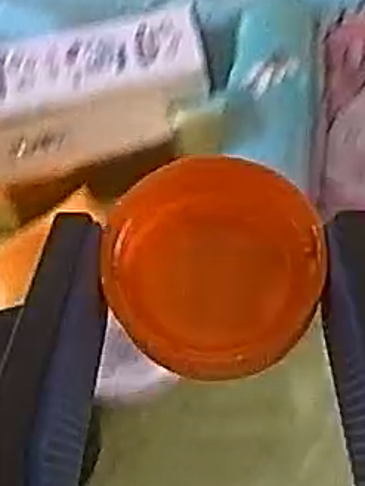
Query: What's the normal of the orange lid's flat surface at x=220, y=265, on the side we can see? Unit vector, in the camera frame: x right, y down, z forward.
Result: x=-0.09, y=-0.30, z=-0.95
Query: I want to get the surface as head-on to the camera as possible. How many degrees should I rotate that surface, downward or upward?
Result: turn it downward by 16 degrees
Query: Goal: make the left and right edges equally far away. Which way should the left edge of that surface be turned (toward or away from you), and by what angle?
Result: turn it toward me by 3 degrees
